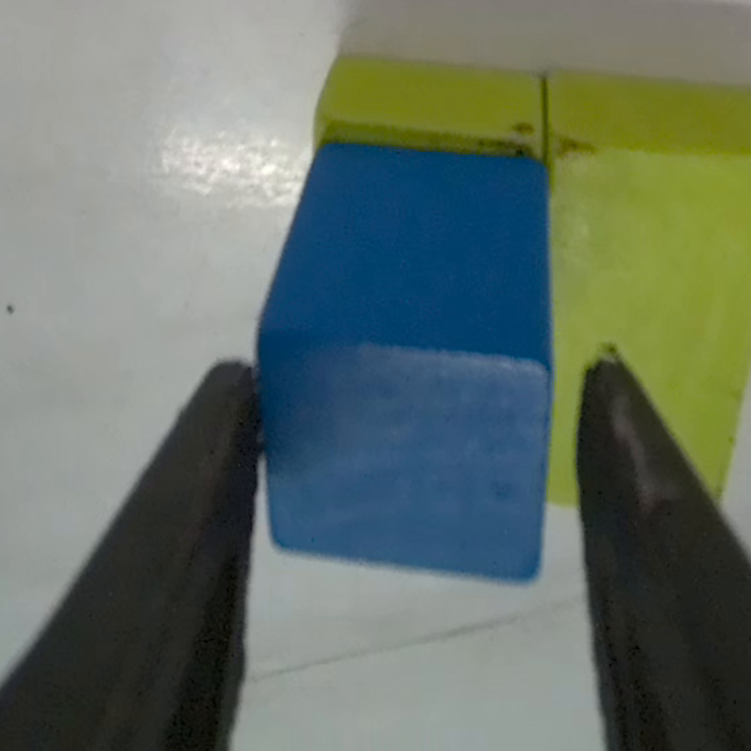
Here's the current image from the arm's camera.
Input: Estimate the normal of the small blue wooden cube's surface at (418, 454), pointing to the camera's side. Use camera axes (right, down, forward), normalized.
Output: x=-0.12, y=0.67, z=-0.73
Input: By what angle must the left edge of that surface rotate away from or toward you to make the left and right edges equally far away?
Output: Turn it 7 degrees toward me
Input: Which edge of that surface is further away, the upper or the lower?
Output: Lower
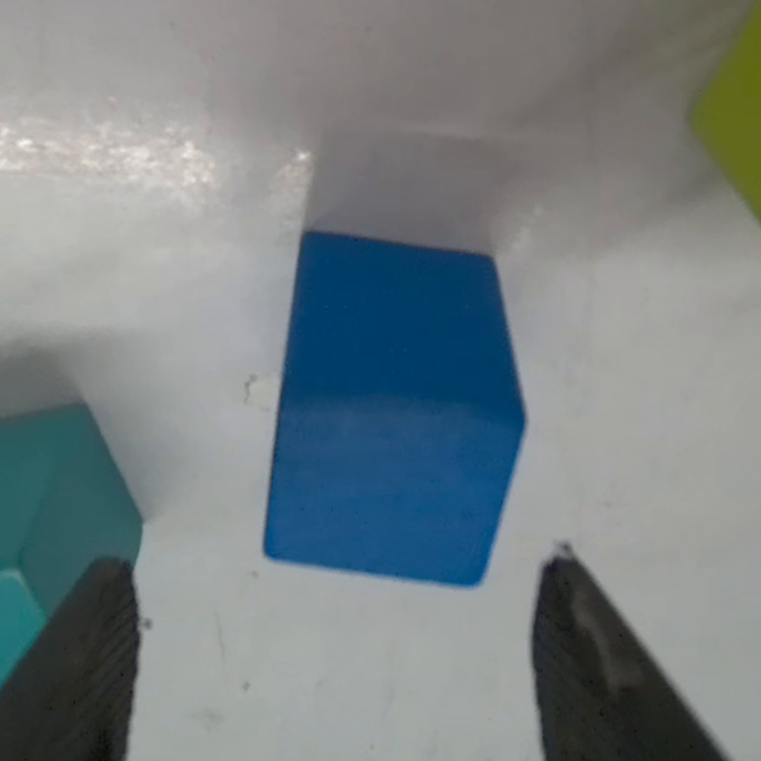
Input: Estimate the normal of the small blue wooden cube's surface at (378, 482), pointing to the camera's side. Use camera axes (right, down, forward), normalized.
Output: x=-0.01, y=0.66, z=-0.75
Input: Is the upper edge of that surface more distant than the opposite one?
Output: No
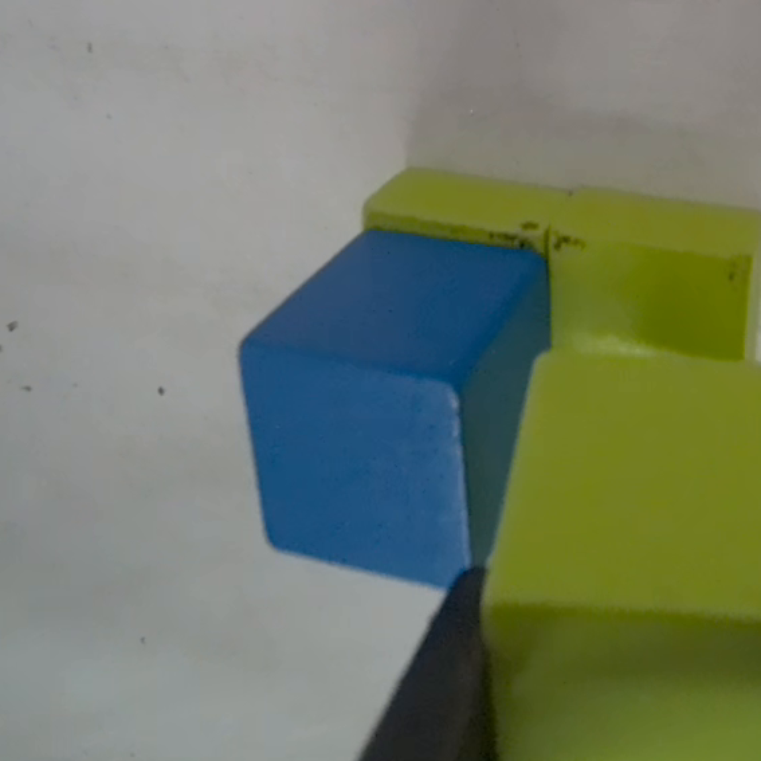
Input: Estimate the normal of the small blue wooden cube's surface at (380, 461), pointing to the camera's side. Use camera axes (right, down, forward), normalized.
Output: x=-0.48, y=0.51, z=-0.71
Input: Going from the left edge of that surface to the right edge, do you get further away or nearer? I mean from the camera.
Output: Nearer
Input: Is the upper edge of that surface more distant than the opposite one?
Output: No
